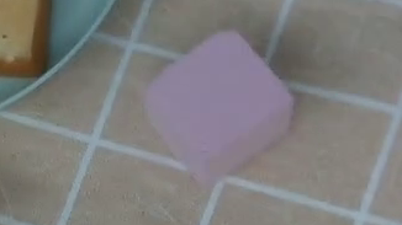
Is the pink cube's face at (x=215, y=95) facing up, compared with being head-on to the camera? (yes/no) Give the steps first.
Normal (right, down, forward): x=-0.01, y=-0.35, z=-0.94
Result: yes
